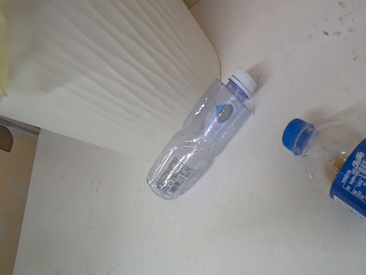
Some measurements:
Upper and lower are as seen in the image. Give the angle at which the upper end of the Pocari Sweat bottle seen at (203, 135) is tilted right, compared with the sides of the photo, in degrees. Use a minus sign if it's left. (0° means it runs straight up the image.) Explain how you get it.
Ends: upper (249, 75); lower (157, 195)
Result: 37
